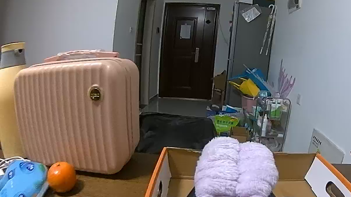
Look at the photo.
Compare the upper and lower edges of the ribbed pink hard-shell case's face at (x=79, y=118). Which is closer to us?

Upper

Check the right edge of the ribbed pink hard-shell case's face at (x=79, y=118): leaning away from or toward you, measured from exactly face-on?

Toward

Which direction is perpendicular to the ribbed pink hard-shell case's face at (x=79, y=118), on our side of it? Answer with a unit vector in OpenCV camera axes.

[-0.13, 0.19, -0.97]

